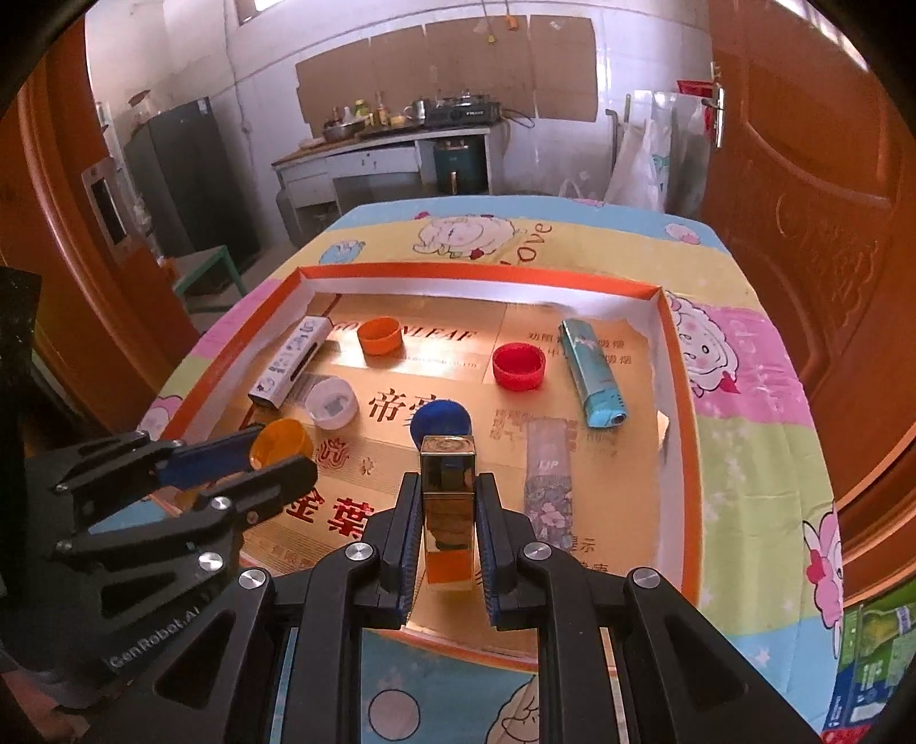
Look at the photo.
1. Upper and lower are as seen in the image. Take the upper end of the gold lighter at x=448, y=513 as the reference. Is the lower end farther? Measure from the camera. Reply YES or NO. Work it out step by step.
Ends: lower x=448, y=590; upper x=448, y=435
Axis, upper to lower (right, down, forward): [-0.01, 0.98, 0.19]
Result: YES
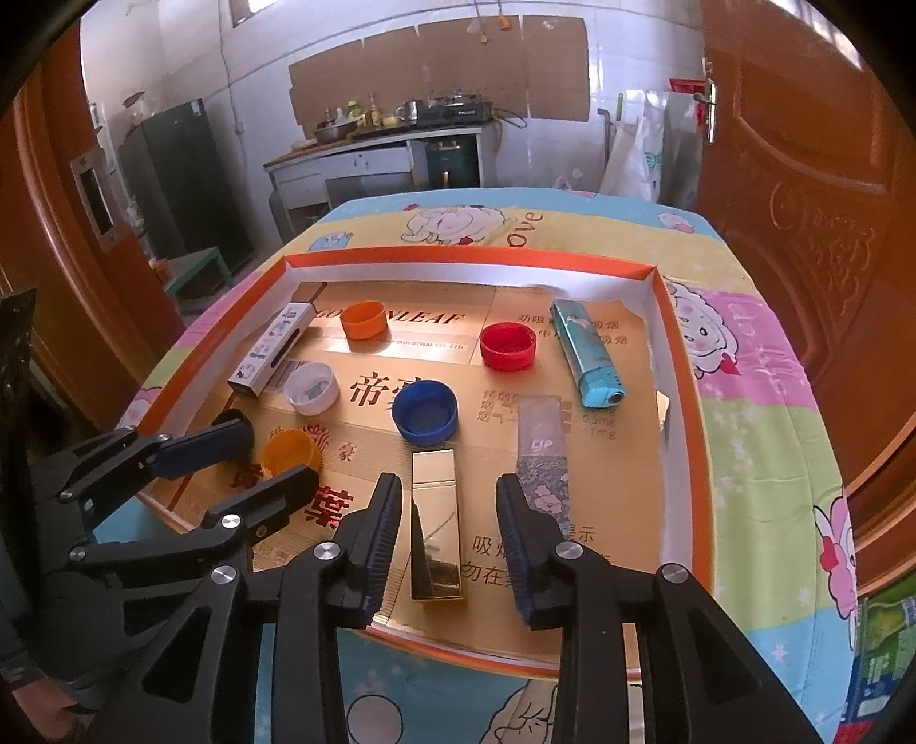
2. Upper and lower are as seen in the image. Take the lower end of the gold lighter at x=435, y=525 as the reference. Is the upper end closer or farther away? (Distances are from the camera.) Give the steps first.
Ends: upper x=433, y=450; lower x=438, y=600
Axis, lower to upper (right, down, forward): [-0.06, -0.70, 0.71]
Result: Farther away
